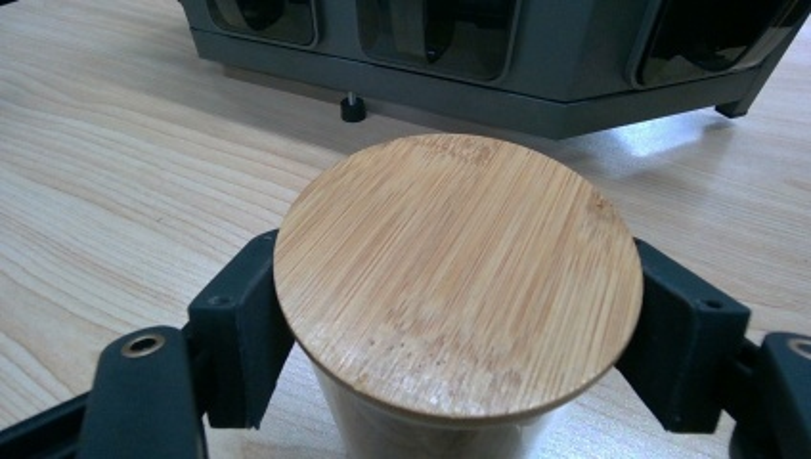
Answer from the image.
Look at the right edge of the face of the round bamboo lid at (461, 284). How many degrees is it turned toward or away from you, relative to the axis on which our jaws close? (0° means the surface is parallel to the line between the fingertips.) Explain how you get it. Normal (right, down, forward): x=-0.03, y=-0.68, z=-0.74
Line between the fingertips: x=1.00, y=0.01, z=0.01
Result: toward me by 2 degrees
